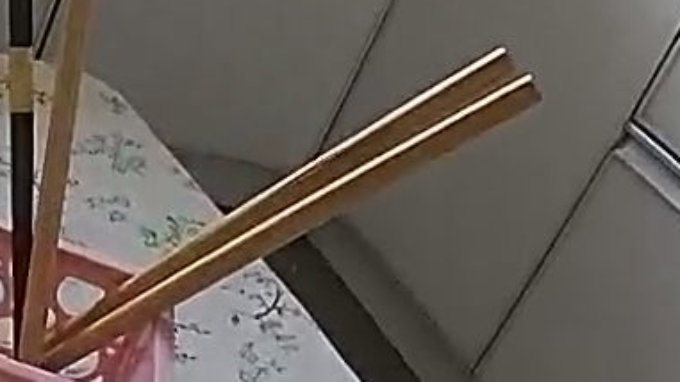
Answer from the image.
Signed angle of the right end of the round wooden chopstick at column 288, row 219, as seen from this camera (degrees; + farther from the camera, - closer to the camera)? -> -11
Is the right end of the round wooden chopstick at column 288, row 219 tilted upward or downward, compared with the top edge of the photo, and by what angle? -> 28 degrees up
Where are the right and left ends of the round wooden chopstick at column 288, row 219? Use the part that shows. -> column 536, row 89 and column 41, row 356
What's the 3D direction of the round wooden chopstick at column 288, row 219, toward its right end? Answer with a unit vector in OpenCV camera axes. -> x=0.87, y=-0.48, z=-0.12
